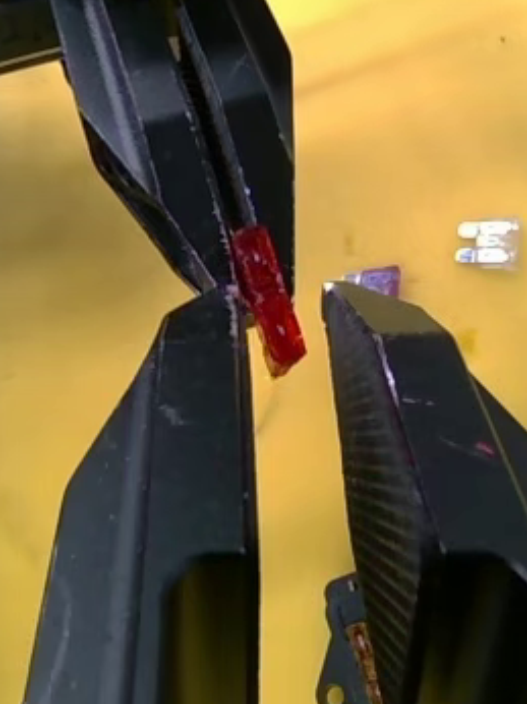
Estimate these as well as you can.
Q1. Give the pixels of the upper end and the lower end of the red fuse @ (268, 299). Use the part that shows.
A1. (245, 226) and (292, 372)

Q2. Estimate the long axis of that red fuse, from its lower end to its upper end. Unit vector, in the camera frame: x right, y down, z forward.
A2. (-0.28, -0.89, 0.35)

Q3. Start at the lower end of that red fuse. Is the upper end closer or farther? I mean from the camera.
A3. Farther.

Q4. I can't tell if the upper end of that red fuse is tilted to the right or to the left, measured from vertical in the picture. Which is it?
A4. Left.

